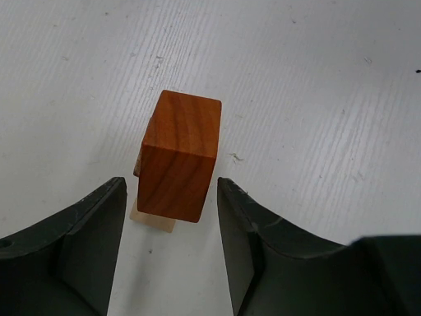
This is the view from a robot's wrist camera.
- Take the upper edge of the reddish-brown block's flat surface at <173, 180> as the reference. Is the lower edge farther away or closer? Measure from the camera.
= farther away
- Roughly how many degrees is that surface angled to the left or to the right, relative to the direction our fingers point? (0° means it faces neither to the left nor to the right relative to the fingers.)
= 7° to the left
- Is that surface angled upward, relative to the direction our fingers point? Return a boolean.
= true
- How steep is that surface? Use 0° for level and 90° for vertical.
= 42°
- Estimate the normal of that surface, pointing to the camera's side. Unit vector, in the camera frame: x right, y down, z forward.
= x=-0.05, y=0.62, z=-0.78
